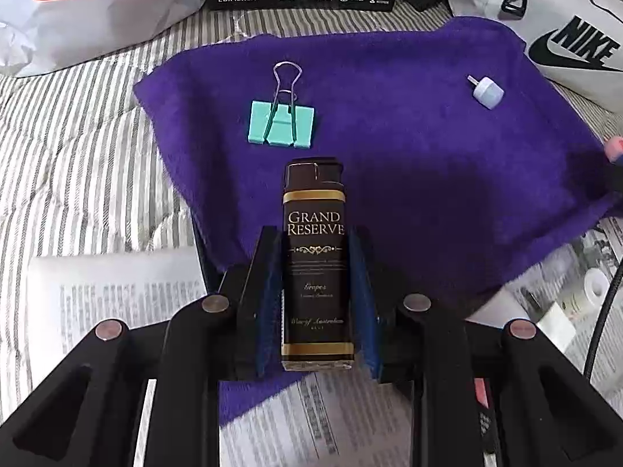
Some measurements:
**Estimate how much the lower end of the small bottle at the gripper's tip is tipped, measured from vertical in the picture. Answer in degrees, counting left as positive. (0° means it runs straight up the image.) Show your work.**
Ends: lower column 315, row 370; upper column 315, row 158
Result: 0

